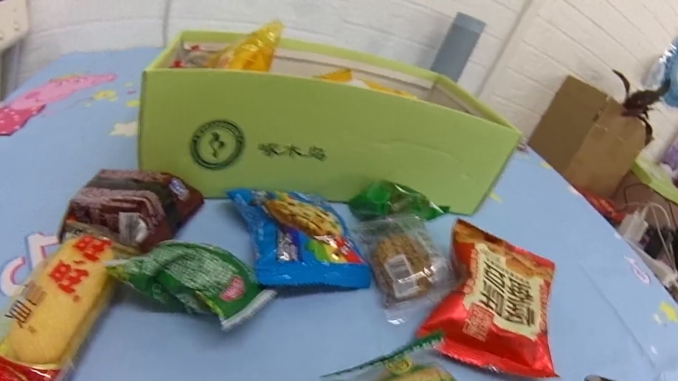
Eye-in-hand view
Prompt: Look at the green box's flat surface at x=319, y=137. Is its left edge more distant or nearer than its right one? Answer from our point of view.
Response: nearer

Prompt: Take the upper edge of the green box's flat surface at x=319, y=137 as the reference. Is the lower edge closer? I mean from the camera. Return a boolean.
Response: false

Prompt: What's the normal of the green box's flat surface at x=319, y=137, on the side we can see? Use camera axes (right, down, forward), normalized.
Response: [0.25, 0.53, -0.81]

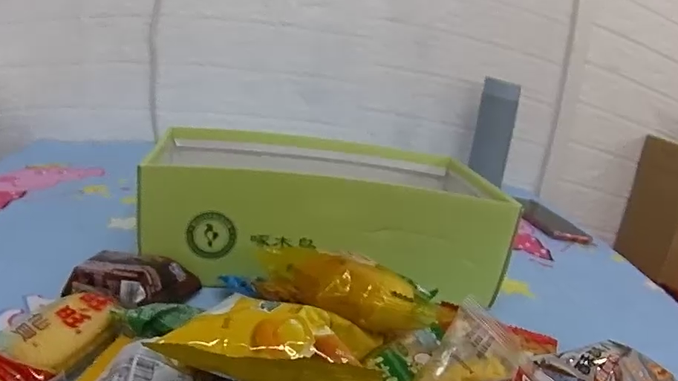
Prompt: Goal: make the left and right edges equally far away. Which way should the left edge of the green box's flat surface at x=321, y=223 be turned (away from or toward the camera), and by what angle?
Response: turn it 8 degrees away from the camera

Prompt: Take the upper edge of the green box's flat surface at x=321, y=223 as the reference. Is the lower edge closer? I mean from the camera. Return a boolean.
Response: false

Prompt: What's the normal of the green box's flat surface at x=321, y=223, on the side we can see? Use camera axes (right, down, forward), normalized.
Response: [0.16, 0.26, -0.95]

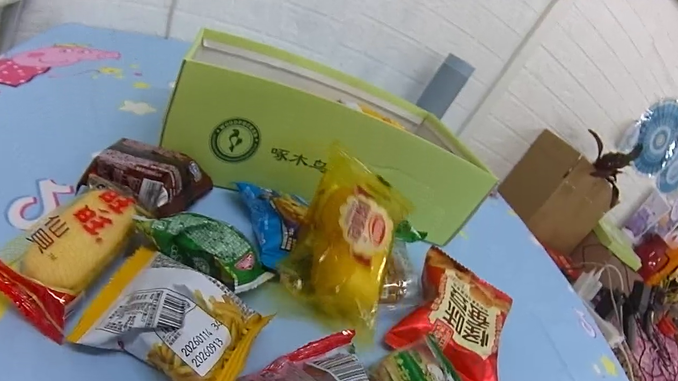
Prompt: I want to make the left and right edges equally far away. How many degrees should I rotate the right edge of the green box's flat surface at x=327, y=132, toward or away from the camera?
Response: turn it 13 degrees toward the camera

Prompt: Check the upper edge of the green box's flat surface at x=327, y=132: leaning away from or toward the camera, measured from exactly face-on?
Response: toward the camera

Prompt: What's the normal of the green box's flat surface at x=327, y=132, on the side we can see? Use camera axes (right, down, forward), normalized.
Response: [0.23, 0.53, -0.81]

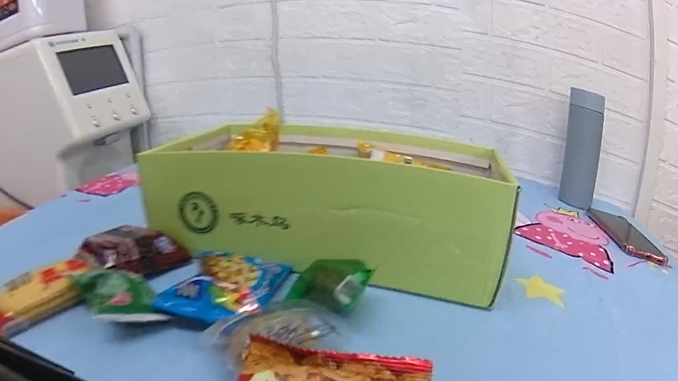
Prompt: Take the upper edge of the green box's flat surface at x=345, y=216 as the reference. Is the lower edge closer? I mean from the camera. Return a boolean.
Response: false

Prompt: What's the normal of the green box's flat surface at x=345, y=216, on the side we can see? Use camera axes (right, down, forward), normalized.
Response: [-0.25, 0.25, -0.94]

